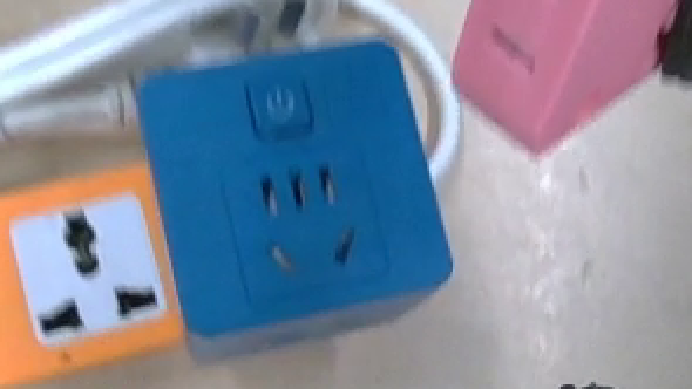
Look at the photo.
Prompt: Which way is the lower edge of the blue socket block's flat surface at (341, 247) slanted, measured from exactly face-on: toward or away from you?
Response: toward me

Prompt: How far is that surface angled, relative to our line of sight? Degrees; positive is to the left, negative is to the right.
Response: -8

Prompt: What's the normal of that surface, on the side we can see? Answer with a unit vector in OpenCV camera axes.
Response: (0.14, -0.23, -0.96)

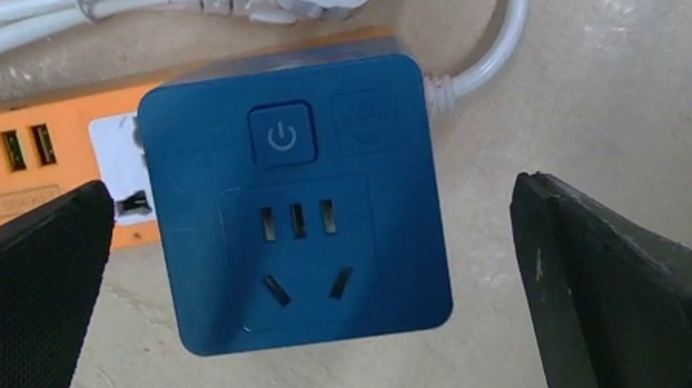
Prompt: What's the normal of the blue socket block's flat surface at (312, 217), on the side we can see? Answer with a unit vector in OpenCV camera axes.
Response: (0.00, 0.28, -0.96)

